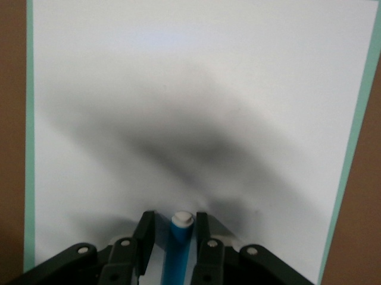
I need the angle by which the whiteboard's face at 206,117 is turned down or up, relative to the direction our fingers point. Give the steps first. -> Normal (right, down, forward): (-0.03, 0.15, -0.99)
Fingers: (0.00, -0.11, 0.99)
Result: down by 2°
